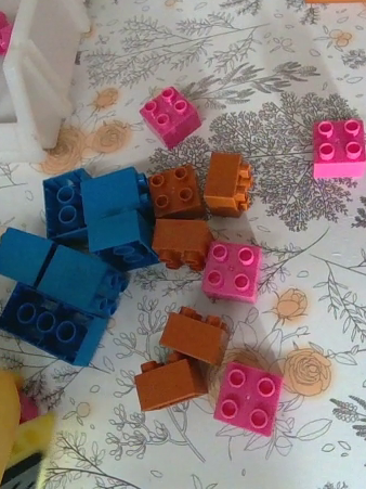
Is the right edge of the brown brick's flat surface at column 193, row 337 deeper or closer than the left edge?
closer

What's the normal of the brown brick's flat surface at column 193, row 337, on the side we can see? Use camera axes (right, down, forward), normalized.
x=-0.25, y=-0.33, z=-0.91

